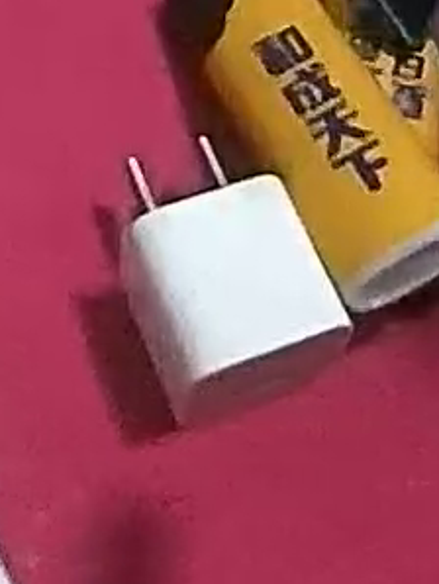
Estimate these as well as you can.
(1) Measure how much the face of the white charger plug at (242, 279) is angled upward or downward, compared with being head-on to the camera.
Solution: upward by 23 degrees
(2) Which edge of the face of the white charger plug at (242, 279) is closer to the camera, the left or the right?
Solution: the left edge
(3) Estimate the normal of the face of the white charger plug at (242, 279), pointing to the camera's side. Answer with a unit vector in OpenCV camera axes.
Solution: (0.16, -0.37, -0.91)
